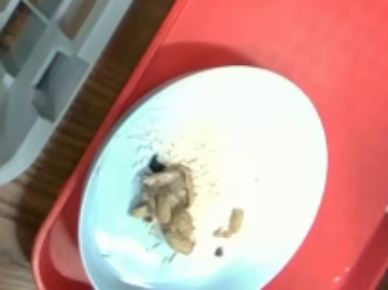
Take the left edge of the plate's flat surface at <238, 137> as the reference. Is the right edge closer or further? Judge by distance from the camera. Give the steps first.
Normal (right, down, forward): [0.44, 0.45, -0.78]
Result: Further.

